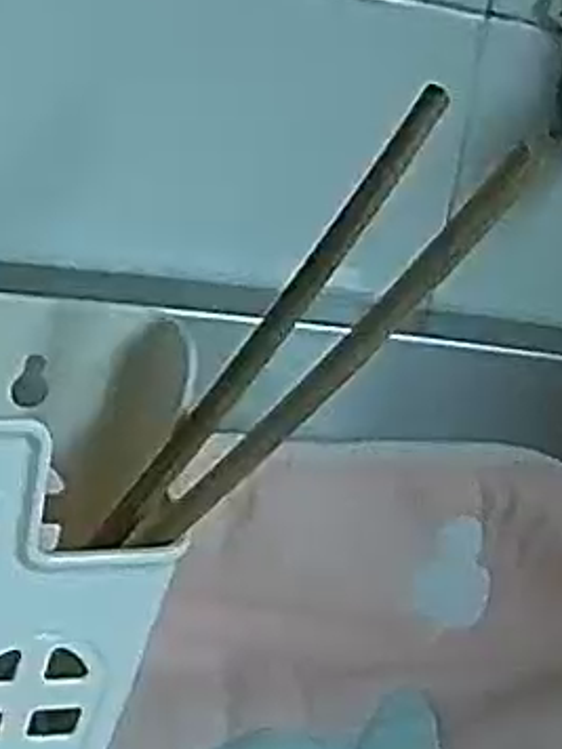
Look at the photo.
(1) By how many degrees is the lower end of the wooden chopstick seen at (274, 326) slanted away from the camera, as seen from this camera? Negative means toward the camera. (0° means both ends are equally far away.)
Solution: -6
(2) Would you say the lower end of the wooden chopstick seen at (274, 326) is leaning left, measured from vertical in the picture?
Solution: yes
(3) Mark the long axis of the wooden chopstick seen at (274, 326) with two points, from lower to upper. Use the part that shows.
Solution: (89, 554) and (441, 87)
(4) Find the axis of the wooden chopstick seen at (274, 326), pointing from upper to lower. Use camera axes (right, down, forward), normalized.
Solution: [-0.64, 0.76, -0.08]
